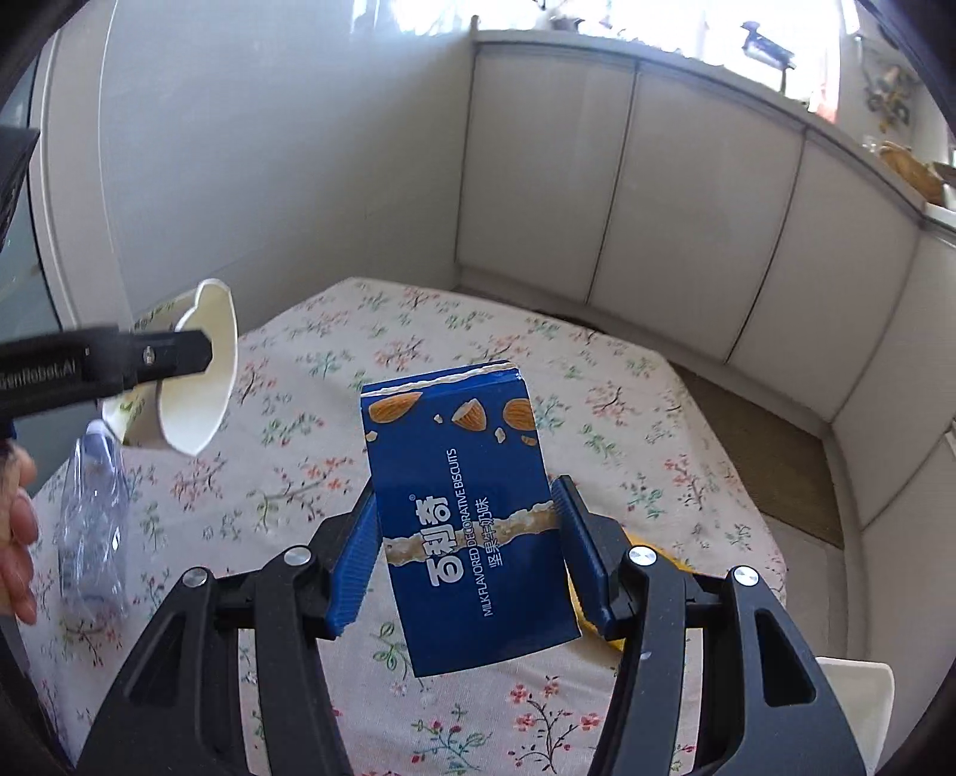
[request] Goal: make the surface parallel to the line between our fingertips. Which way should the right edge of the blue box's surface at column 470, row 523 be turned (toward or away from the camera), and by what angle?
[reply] turn it 3 degrees toward the camera
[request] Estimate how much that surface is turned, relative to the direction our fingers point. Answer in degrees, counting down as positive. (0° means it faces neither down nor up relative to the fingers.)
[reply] -35
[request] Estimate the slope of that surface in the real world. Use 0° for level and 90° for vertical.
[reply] 29 degrees
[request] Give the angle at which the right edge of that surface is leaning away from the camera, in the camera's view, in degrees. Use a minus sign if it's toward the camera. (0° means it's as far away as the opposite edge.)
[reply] 3
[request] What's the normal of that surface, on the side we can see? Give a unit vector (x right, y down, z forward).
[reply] [0.08, -0.35, -0.93]
